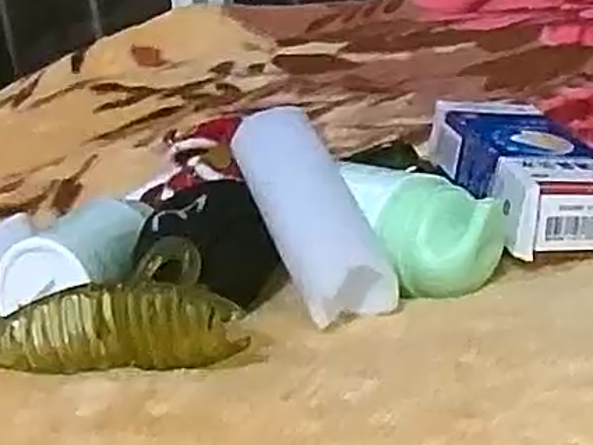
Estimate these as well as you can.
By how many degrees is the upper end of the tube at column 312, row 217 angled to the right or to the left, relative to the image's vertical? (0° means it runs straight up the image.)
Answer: left by 26 degrees
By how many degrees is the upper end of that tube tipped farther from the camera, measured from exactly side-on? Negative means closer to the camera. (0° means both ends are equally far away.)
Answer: 50
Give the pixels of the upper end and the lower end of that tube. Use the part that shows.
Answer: column 260, row 108 and column 366, row 326
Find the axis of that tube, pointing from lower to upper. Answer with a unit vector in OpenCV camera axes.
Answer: x=-0.28, y=-0.59, z=0.75
